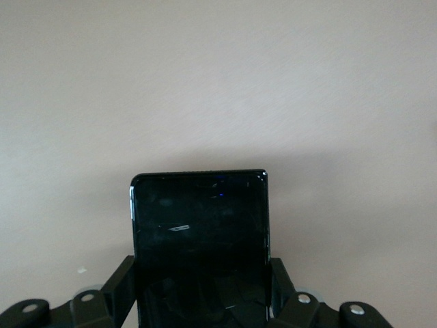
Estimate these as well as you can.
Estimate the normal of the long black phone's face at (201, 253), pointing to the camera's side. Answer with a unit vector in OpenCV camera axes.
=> x=0.02, y=0.03, z=-1.00
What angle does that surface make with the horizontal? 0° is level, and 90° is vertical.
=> 5 degrees
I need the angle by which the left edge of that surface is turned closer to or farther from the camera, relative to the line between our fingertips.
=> closer by 2 degrees
